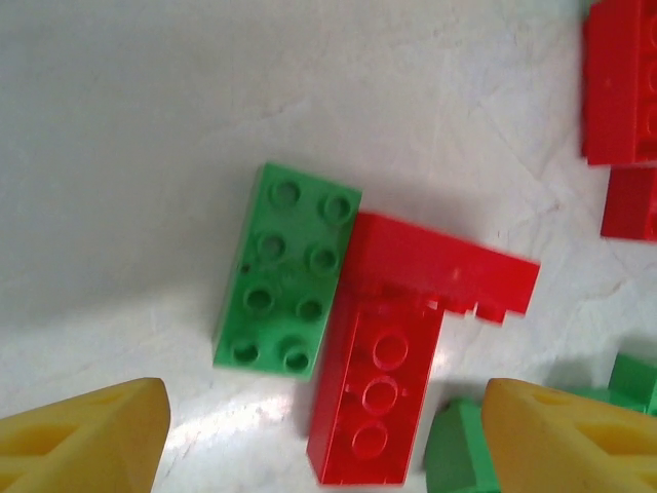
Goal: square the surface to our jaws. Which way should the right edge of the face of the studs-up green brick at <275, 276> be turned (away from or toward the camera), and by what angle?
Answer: Turn it 13° toward the camera
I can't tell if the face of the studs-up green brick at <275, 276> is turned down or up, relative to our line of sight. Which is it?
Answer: Down
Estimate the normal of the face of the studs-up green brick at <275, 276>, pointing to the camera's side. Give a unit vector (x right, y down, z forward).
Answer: [0.23, 0.09, -0.97]
